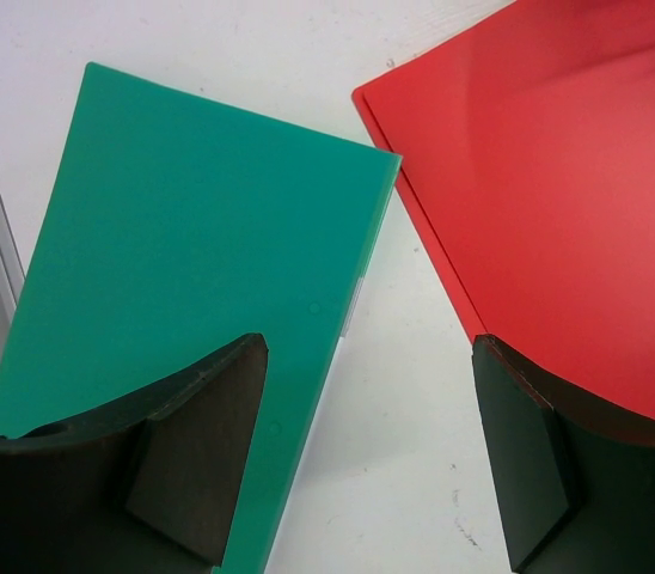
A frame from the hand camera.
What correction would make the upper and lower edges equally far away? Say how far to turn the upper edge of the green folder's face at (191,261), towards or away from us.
Turn it 4° towards us.

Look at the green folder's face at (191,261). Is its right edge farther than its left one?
No.

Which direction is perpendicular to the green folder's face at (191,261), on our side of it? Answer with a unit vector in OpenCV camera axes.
x=-0.23, y=-0.01, z=-0.97

